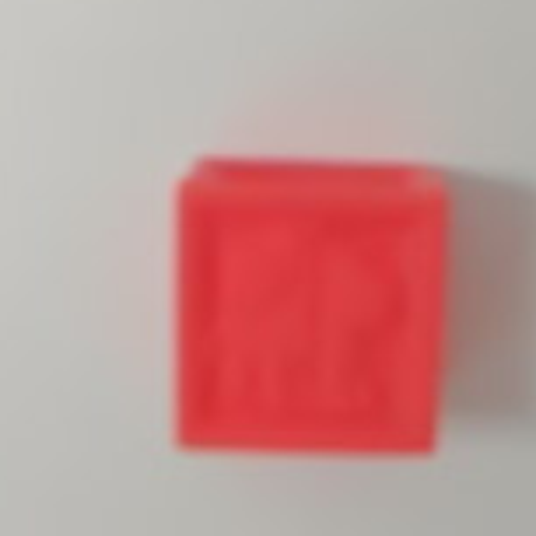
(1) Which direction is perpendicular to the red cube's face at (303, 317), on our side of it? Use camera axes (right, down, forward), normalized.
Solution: (-0.01, 0.11, -0.99)
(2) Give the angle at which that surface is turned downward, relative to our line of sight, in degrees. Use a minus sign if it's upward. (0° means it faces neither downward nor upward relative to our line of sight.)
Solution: 8
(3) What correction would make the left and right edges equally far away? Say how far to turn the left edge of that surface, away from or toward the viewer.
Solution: Turn it away from the viewer by 1°
